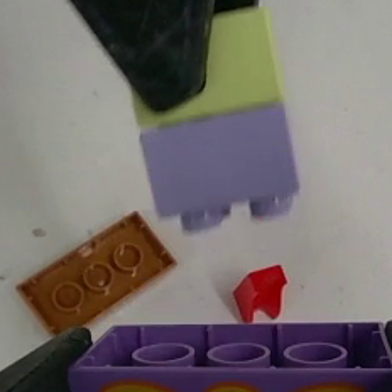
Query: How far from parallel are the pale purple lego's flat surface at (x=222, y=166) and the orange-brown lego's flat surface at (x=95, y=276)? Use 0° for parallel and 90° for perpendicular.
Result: 38 degrees
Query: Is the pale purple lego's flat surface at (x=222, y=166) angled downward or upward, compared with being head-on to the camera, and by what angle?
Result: down by 6 degrees
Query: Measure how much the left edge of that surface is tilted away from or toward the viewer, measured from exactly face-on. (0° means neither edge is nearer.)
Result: away by 3 degrees
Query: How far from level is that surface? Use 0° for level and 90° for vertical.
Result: 37 degrees
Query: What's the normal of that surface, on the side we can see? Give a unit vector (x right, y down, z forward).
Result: (-0.10, 0.16, -0.98)
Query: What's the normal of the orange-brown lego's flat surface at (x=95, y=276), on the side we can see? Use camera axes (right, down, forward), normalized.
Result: (0.16, -0.43, -0.89)
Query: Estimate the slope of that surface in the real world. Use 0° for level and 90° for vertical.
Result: 2 degrees
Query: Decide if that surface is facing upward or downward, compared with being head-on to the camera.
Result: up
